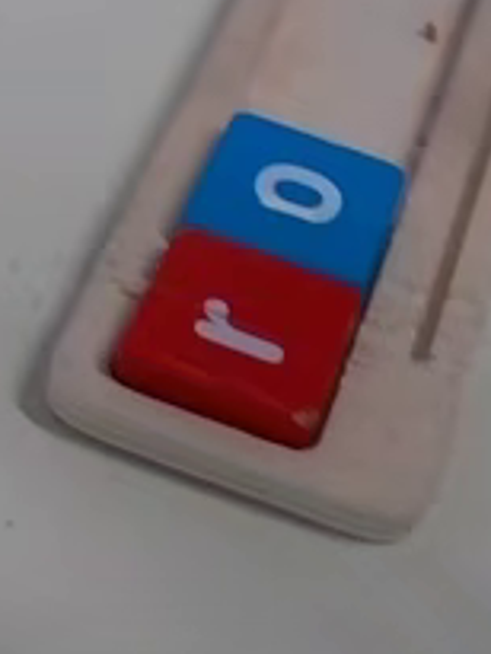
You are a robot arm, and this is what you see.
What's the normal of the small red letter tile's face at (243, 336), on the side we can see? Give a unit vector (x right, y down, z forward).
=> [0.20, -0.68, -0.71]
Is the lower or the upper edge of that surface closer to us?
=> The lower edge.
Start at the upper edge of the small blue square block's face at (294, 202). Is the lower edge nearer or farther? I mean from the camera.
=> Nearer.
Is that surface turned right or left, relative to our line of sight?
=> Right.
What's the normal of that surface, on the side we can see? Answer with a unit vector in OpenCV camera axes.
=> [0.19, -0.69, -0.70]
